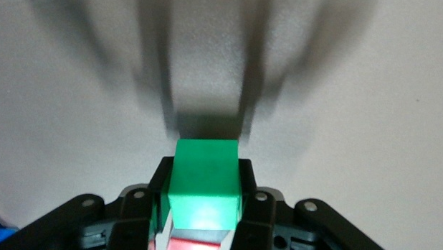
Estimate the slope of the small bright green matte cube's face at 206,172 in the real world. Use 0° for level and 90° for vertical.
90 degrees.
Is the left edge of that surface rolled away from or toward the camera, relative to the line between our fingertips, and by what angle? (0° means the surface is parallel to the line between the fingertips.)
Toward by 4 degrees.
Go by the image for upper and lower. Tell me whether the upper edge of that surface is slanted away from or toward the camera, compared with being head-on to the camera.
Away.
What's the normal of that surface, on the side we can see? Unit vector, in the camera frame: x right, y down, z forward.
[0.04, -0.67, -0.74]
